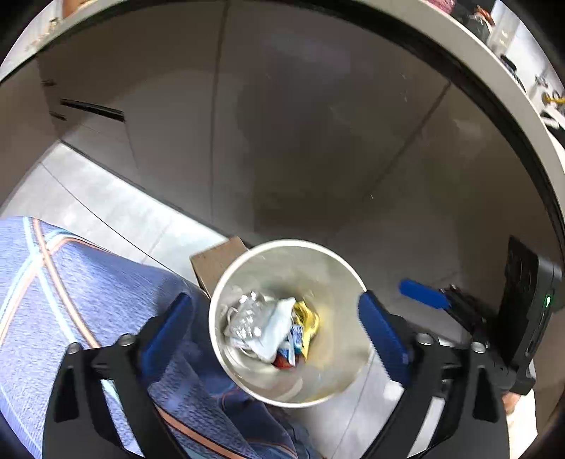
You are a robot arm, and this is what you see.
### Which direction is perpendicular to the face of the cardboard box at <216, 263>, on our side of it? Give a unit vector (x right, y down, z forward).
x=0.17, y=-0.49, z=-0.86

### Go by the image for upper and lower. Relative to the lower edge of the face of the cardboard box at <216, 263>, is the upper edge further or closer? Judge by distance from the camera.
Further.

